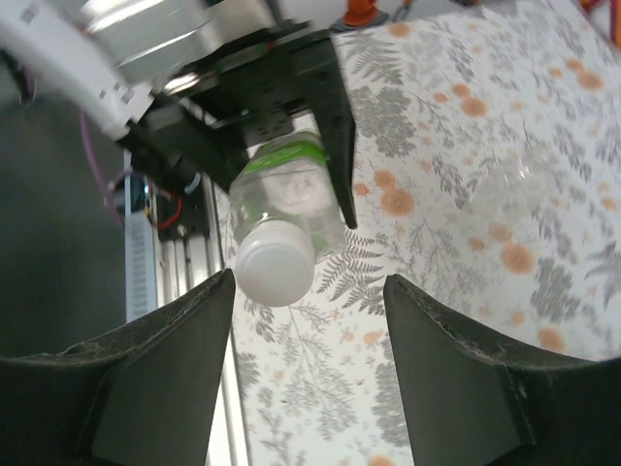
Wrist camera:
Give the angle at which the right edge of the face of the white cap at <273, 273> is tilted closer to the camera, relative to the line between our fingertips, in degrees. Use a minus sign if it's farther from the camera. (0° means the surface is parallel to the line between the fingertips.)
-3
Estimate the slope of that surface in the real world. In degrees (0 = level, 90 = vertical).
46°
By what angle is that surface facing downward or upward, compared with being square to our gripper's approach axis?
29° up
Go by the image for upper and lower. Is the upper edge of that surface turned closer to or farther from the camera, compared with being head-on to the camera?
closer
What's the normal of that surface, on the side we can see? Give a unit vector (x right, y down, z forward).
[0.04, 0.35, -0.93]
